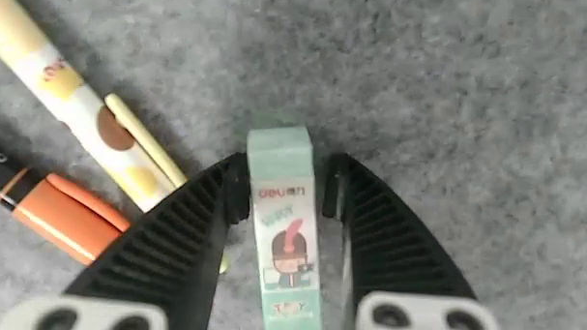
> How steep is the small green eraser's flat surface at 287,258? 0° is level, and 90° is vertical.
2°
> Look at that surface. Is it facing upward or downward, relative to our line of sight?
down
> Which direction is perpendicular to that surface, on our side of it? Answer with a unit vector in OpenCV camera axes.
(0.03, 0.44, -0.90)
